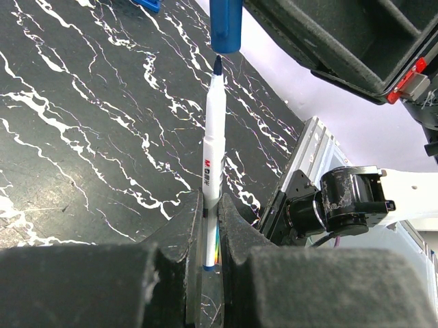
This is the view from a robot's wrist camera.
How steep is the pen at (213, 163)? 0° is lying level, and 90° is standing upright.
44°
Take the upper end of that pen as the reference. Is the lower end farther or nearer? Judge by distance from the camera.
Farther
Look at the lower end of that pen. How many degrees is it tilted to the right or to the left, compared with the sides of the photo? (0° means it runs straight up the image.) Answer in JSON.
{"direction": "left", "degrees": 3}
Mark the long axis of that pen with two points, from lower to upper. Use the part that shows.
(207, 270) and (219, 55)
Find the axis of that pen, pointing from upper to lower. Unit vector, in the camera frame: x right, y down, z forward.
x=-0.06, y=0.89, z=0.44
